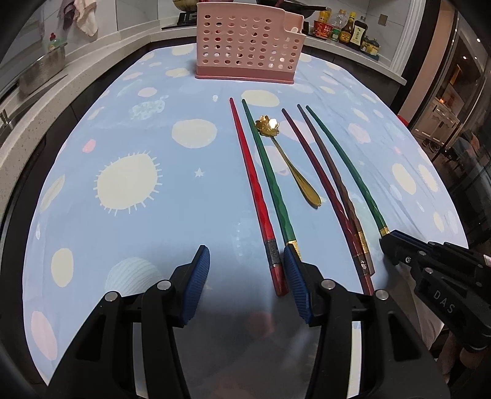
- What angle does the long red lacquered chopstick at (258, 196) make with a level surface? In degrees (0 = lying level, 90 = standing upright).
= 0 degrees
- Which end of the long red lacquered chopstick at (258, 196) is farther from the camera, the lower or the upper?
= Upper
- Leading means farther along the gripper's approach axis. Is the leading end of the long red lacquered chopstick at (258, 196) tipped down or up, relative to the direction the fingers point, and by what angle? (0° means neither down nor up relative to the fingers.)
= 43 degrees up
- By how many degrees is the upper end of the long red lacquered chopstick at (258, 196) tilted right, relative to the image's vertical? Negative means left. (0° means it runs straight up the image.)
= -15
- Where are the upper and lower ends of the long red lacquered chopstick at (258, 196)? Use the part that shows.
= (230, 97) and (282, 295)
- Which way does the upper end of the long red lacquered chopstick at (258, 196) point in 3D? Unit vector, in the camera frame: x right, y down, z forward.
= (-0.18, -0.84, 0.51)
